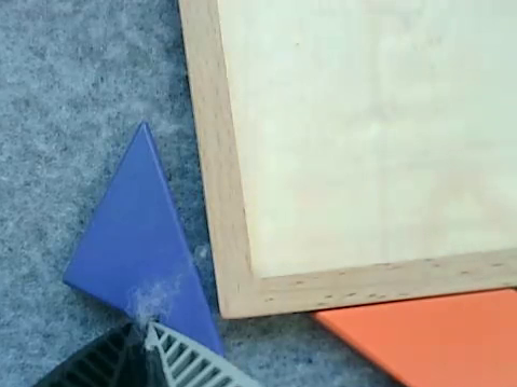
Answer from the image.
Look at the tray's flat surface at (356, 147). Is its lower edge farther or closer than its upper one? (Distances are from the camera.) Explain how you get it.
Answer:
Normal (right, down, forward): (0.13, -0.23, -0.96)
Result: Closer.
